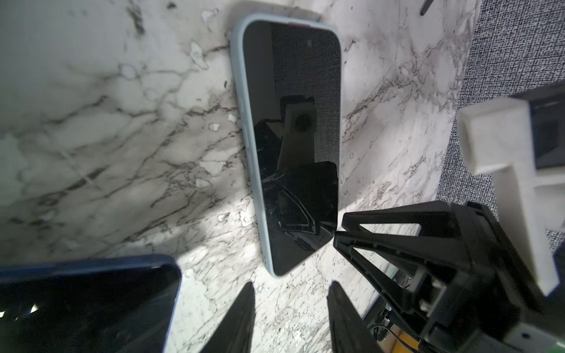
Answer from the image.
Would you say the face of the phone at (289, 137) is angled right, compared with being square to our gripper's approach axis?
yep
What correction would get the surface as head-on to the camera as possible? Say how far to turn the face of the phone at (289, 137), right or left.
turn it 42° left
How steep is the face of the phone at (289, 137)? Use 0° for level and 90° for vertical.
1°
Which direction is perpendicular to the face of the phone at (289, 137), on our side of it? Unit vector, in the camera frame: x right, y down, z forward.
[0.64, 0.23, -0.73]
